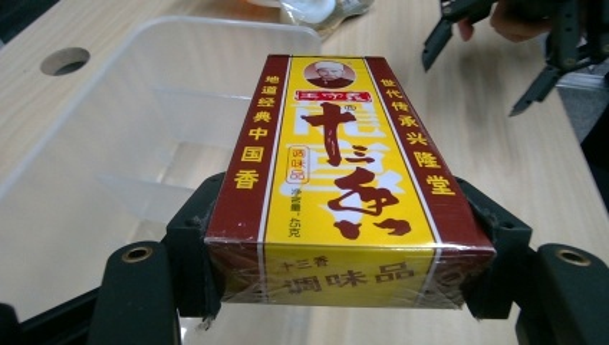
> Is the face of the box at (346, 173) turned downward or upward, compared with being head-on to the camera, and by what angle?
49° upward
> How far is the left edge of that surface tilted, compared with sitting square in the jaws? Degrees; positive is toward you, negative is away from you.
2
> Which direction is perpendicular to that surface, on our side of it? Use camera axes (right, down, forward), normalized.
x=0.03, y=-0.75, z=-0.66
